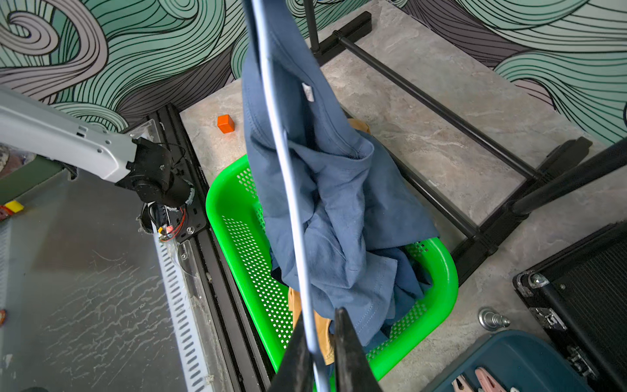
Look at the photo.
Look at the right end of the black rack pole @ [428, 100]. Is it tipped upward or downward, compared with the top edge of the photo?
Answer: Downward.
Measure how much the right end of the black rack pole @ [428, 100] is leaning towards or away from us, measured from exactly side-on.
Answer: Towards us by 23 degrees.
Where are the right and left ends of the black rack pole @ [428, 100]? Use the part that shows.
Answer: [538, 179] and [333, 33]
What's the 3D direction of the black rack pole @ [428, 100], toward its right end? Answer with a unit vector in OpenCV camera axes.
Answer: (0.59, 0.69, -0.42)
